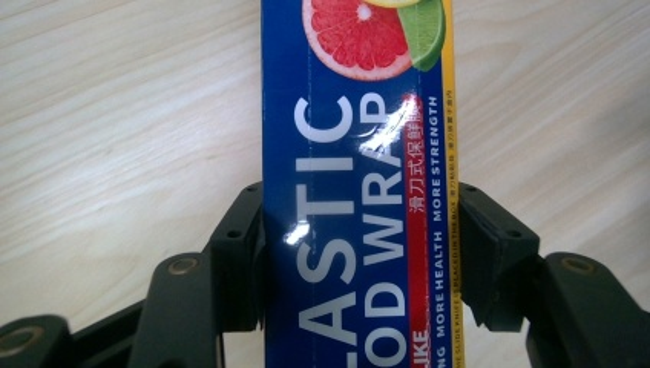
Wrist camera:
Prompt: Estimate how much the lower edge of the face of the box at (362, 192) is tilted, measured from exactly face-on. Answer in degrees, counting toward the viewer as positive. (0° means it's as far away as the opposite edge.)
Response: 3

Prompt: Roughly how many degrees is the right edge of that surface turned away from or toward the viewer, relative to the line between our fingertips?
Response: Away by 3 deg

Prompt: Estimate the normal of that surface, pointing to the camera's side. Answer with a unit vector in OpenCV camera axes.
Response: (0.05, -0.07, -1.00)

